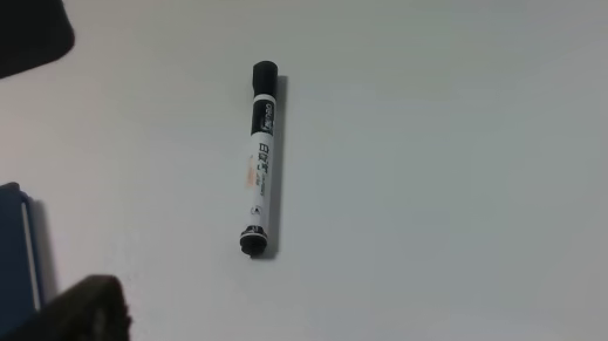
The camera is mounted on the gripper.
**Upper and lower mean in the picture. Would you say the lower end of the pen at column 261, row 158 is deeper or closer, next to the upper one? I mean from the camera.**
closer

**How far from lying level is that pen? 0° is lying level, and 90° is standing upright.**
1 degree

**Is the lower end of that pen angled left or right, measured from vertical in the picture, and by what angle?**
3 degrees left

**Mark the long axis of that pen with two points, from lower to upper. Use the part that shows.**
column 256, row 256 and column 266, row 61

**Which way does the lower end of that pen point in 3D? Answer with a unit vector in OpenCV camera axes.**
x=0.00, y=0.80, z=-0.60

